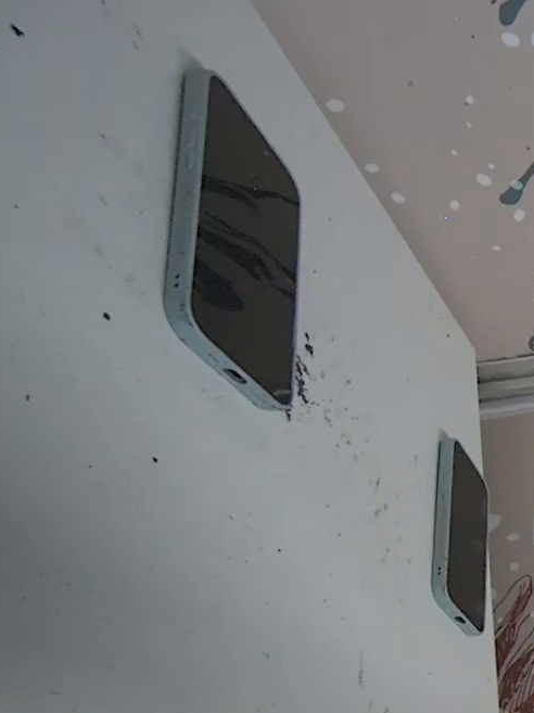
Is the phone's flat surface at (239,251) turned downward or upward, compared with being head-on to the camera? Up
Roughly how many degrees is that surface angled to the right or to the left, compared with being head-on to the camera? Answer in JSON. {"direction": "right", "degrees": 62}
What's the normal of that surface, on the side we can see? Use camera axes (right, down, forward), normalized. (0.86, -0.21, -0.47)
